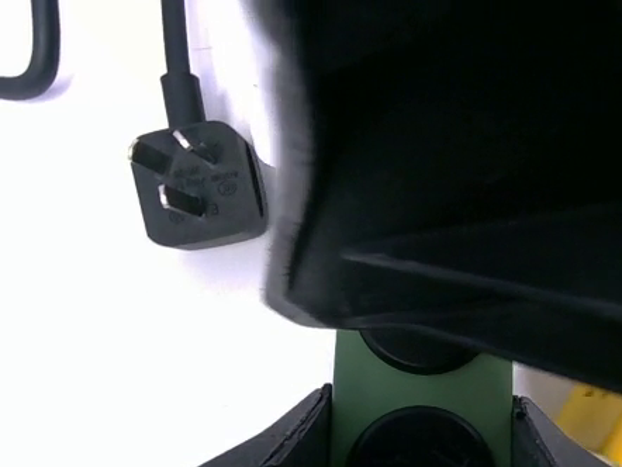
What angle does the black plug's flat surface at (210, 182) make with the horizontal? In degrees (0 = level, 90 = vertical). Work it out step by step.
Normal (right, down, forward): [-0.22, -0.25, -0.94]
Up: [-0.14, -0.28, -0.95]
Result: 5 deg
